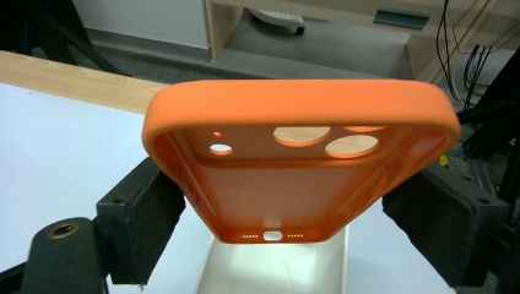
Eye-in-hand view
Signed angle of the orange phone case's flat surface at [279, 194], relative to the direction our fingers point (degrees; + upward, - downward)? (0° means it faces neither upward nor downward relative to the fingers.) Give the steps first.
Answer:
Normal (right, down, forward): x=0.01, y=0.87, z=-0.50
Fingers: x=-0.01, y=-0.31, z=0.95
Result: -42
